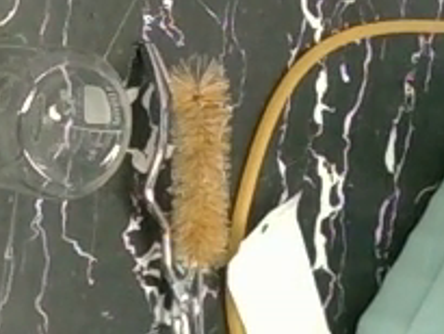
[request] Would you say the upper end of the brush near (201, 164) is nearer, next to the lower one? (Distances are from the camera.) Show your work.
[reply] Ends: upper (200, 59); lower (202, 270)
Axis, lower to upper (right, down, forward): [0.00, -0.95, -0.31]
Result: yep
